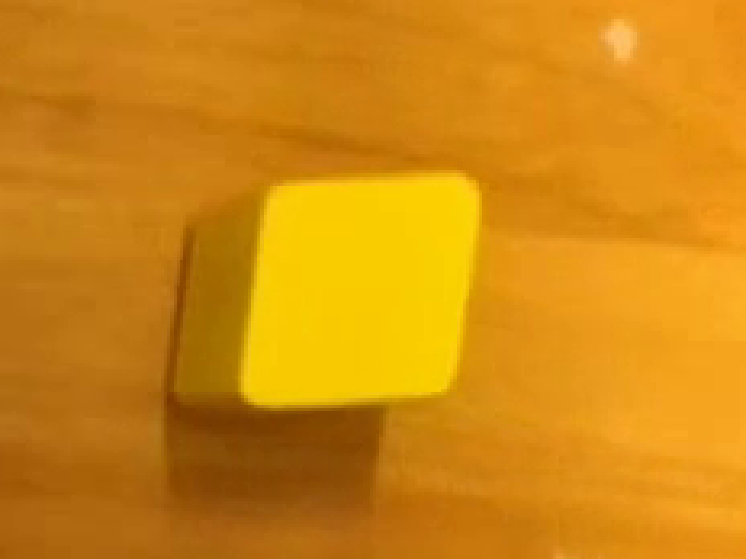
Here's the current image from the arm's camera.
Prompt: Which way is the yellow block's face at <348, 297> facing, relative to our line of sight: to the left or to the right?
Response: Right.

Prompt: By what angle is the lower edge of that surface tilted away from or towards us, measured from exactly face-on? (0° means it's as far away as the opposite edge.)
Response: Towards by 1°.

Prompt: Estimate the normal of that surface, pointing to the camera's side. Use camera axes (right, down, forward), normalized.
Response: [0.24, -0.02, -0.97]

